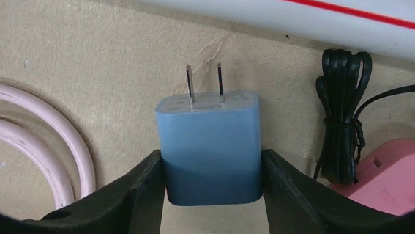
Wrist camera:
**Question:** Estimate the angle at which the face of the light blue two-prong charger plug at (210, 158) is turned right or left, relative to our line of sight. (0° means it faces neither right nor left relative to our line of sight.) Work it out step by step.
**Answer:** Normal (right, down, forward): x=-0.10, y=0.33, z=-0.94
Result: 6 degrees left

